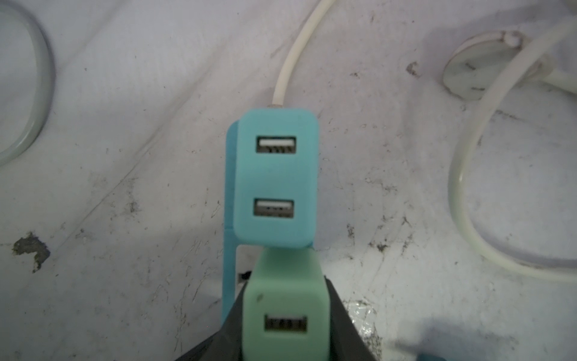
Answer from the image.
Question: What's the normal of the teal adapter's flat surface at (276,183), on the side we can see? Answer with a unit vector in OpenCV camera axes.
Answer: [-0.06, -0.03, -1.00]

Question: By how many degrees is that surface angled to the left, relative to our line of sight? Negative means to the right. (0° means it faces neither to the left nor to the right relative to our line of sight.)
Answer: 7

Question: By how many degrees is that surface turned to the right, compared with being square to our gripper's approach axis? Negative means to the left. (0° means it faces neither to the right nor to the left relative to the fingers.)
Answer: -6

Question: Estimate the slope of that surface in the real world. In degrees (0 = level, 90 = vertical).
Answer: 1 deg.

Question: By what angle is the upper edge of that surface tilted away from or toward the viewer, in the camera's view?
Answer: Away from the viewer by 1 deg.

